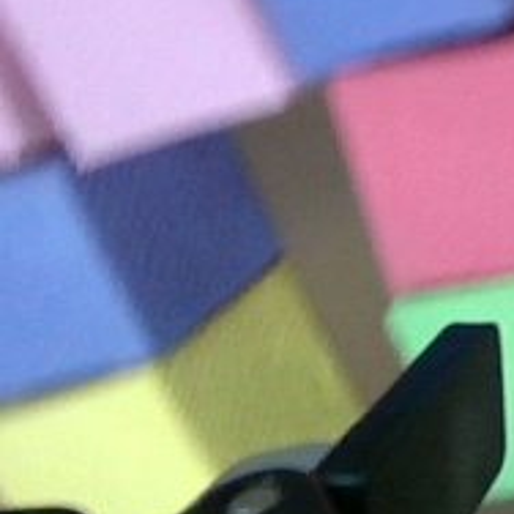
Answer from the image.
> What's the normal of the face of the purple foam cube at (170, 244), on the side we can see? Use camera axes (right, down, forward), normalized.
x=0.76, y=-0.18, z=-0.62
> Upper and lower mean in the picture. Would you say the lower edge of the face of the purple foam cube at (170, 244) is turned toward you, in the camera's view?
yep
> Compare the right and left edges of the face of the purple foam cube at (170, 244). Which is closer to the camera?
left
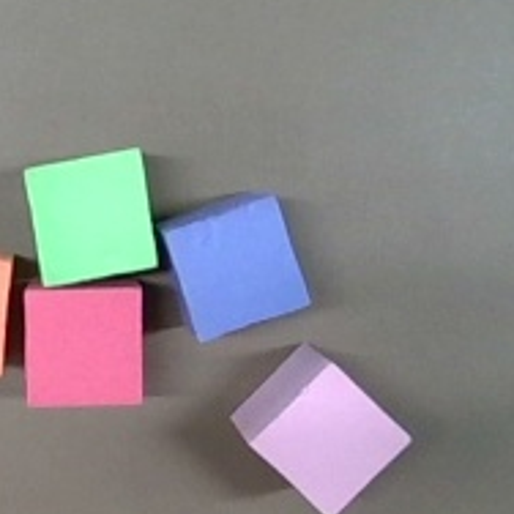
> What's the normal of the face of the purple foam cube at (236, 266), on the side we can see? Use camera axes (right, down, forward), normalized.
x=0.20, y=0.07, z=-0.98
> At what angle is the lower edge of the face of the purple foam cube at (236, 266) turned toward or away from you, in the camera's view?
5° away
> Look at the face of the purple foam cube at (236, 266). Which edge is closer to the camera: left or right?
left
